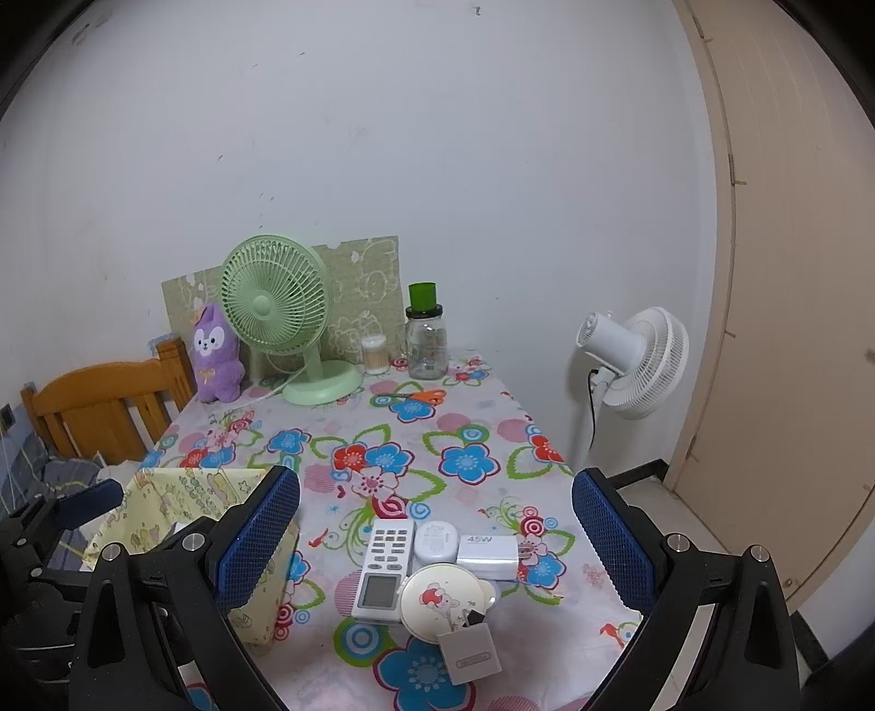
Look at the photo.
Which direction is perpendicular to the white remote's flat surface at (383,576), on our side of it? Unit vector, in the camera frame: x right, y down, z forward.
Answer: x=-0.11, y=-0.92, z=-0.36
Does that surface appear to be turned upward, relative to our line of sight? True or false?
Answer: true
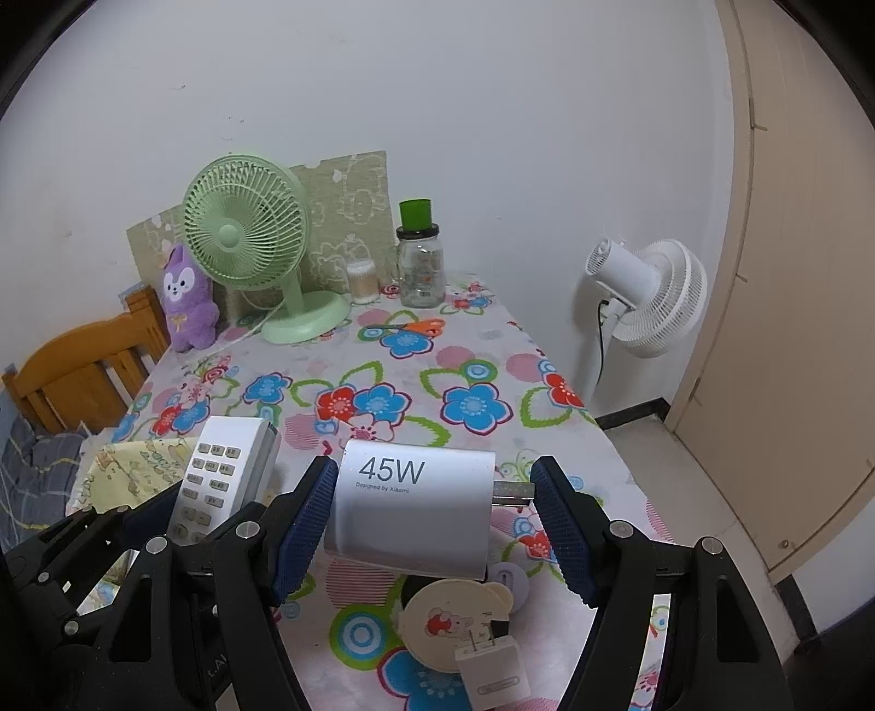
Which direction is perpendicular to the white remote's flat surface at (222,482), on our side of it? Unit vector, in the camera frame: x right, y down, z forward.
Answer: x=-0.18, y=-0.65, z=-0.74
